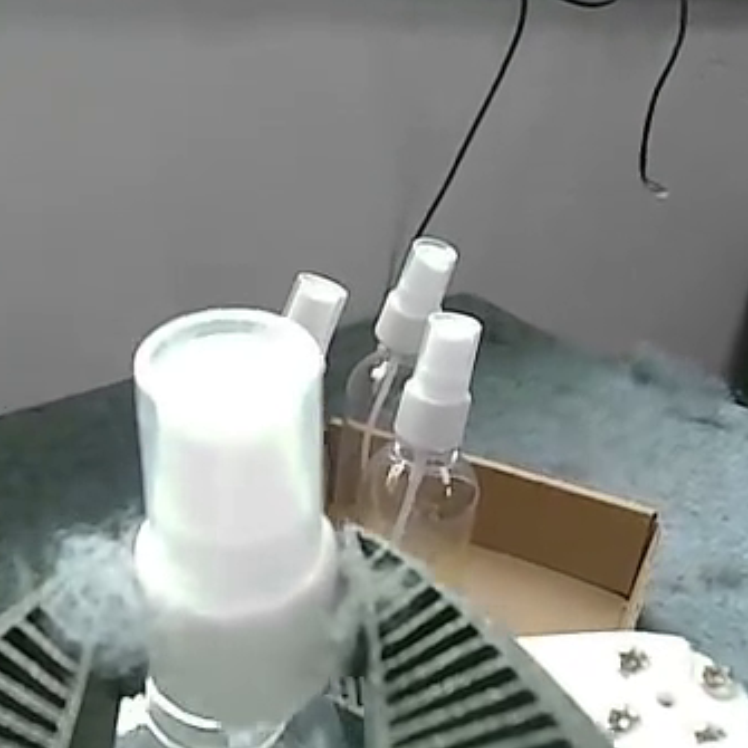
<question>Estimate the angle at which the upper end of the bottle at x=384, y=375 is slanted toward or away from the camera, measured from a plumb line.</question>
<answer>toward by 4°</answer>
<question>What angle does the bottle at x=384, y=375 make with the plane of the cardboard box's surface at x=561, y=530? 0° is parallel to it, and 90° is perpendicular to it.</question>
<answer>4°</answer>
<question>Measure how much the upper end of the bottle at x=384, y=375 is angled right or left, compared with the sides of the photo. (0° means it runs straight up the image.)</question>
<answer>right by 21°</answer>
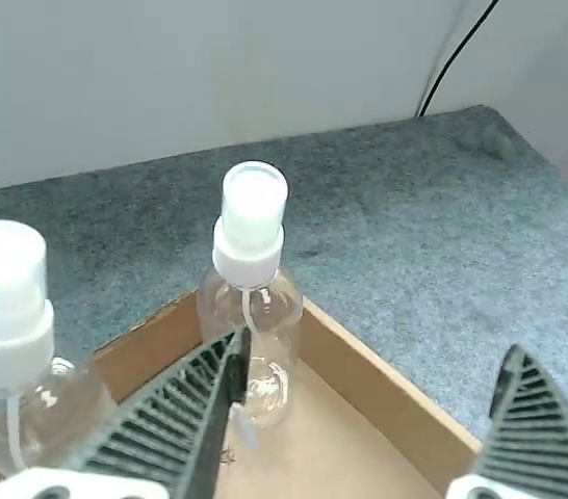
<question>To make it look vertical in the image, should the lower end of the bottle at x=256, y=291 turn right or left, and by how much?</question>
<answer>turn it left by 9°</answer>
